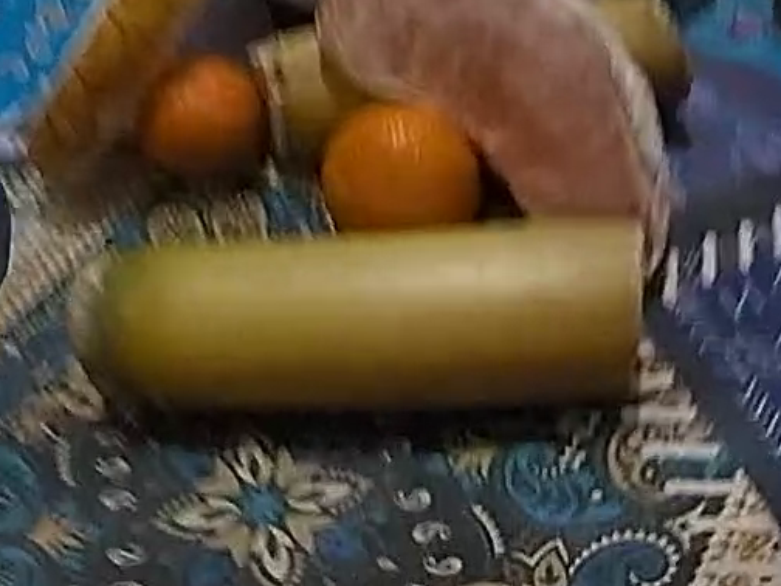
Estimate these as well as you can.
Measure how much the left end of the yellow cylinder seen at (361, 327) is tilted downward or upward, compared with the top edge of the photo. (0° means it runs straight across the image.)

1 deg down.

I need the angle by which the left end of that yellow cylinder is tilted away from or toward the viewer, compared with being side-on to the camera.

6 deg away.

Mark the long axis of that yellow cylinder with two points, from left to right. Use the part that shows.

(74, 321) and (648, 307)

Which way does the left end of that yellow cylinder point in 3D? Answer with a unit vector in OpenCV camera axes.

x=-1.00, y=0.04, z=0.06

